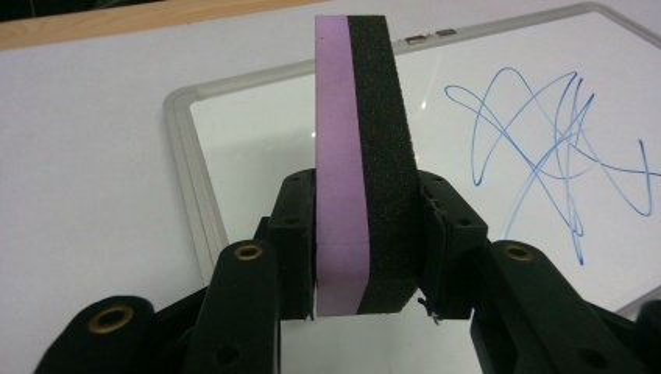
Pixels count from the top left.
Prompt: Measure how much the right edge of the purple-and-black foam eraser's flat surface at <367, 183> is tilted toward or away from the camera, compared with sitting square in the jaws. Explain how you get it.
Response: Normal (right, down, forward): x=0.05, y=-0.41, z=-0.91
Line between the fingertips: x=1.00, y=0.00, z=0.00
Result: away from the camera by 3°

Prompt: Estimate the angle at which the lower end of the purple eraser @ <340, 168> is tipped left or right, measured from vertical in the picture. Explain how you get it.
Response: Ends: lower <344, 315>; upper <334, 15>
Result: right by 2°

